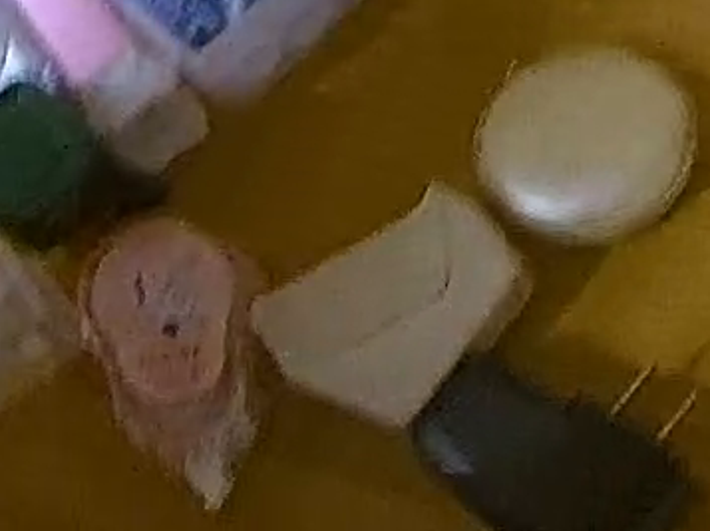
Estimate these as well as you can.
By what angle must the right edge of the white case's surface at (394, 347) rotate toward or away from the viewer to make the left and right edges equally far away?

turn it away from the viewer by 13 degrees

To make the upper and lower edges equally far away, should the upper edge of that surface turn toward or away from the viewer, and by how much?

turn it toward the viewer by 6 degrees

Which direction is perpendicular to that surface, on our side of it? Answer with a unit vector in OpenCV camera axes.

(-0.25, -0.17, -0.95)

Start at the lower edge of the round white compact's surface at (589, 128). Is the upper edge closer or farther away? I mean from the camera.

farther away

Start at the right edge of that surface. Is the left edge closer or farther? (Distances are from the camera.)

farther

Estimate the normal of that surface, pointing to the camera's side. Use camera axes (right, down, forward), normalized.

(-0.28, -0.29, -0.91)

